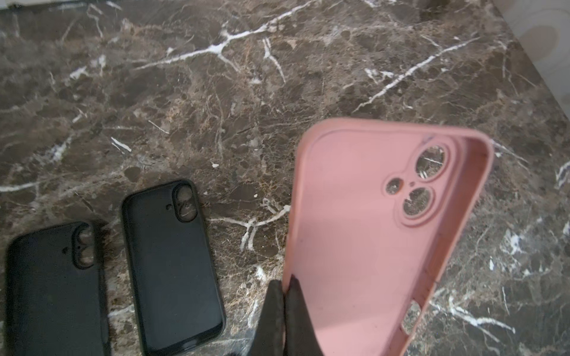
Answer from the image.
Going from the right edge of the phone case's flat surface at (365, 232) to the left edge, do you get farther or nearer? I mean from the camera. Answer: Nearer.
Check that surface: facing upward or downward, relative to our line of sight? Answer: Downward.
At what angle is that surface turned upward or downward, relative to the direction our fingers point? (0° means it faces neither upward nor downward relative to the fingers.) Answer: 6 degrees upward.
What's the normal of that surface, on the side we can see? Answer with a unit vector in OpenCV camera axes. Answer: [0.16, 0.35, -0.92]
